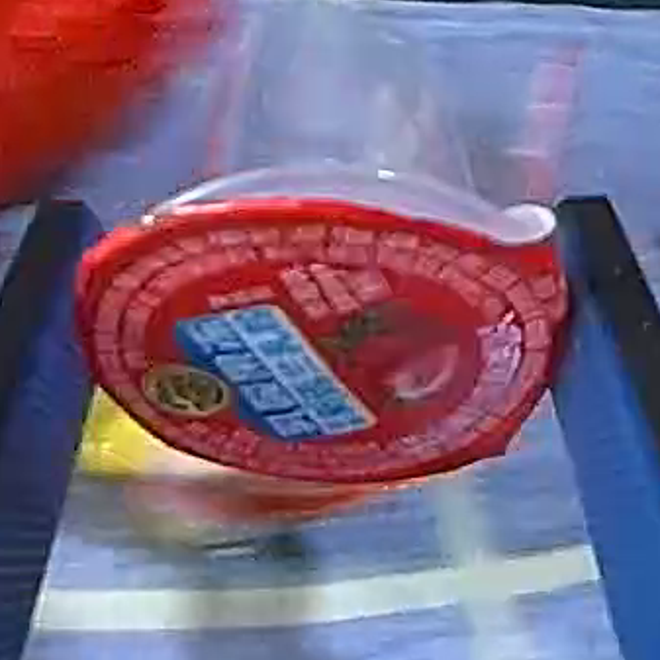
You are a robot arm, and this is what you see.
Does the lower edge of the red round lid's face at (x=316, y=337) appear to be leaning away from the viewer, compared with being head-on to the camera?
yes

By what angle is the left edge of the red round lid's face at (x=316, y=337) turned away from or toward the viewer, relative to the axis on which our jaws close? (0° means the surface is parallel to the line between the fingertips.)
2 deg away from the viewer

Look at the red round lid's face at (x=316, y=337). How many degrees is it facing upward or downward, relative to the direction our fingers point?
12 deg downward

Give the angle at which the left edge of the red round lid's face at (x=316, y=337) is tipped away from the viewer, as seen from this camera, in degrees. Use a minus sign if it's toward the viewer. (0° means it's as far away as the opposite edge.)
2

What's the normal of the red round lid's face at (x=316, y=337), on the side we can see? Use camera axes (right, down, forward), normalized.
x=-0.02, y=0.73, z=-0.68

